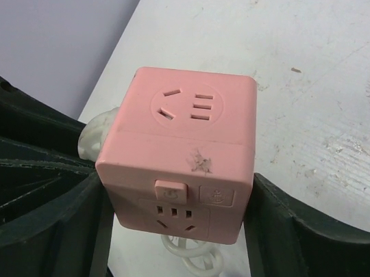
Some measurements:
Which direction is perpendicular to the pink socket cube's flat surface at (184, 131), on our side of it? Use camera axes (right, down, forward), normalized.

(-0.03, -0.59, -0.81)

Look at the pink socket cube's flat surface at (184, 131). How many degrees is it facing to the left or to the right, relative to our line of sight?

2 degrees to the left

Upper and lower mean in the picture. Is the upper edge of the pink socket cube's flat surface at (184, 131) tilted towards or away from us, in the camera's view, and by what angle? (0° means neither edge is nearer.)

37 degrees away from us

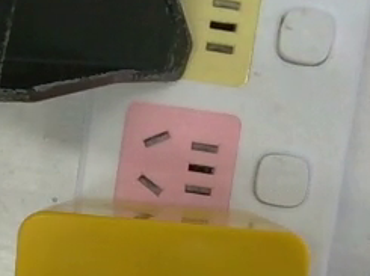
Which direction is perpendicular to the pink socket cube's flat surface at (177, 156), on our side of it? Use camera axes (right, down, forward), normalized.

(0.01, -0.01, -1.00)

